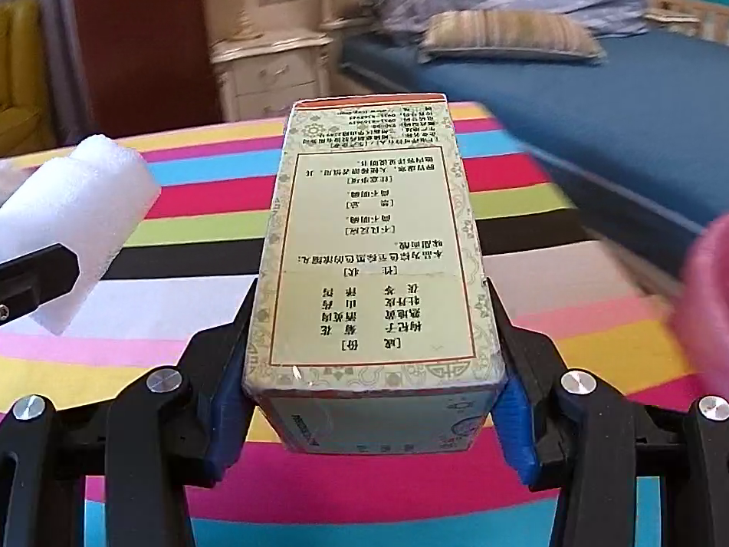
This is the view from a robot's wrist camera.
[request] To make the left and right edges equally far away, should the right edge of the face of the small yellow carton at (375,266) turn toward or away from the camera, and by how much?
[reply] turn it 4° away from the camera
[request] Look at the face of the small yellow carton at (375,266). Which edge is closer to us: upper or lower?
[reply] lower
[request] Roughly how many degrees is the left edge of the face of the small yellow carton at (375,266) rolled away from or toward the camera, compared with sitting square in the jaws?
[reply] 4° away
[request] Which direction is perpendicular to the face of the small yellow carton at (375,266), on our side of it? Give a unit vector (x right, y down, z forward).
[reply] [-0.07, -0.57, -0.82]
